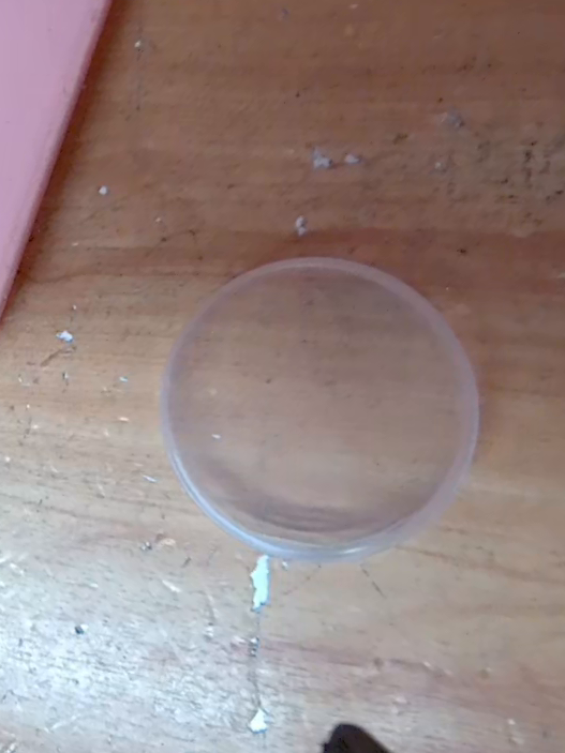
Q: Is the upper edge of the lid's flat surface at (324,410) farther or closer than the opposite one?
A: closer
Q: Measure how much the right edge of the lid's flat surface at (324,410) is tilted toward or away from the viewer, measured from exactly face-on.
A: away by 4 degrees
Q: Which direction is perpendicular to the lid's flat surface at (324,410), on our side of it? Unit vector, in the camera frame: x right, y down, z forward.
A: x=0.02, y=0.10, z=-0.99
